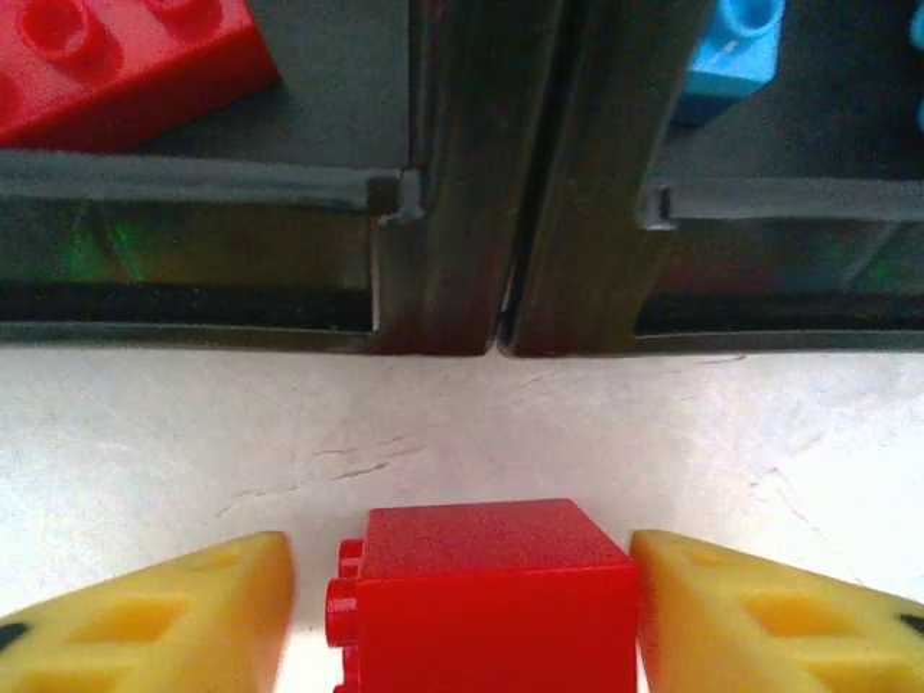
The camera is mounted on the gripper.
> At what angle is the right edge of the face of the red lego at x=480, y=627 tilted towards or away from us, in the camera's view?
8 degrees away
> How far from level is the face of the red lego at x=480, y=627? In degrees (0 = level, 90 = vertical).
1 degree
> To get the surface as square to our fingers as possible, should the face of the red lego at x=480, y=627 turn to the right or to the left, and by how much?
Turn it 5 degrees left
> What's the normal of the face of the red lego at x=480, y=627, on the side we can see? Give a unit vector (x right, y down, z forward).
x=0.09, y=0.02, z=-1.00
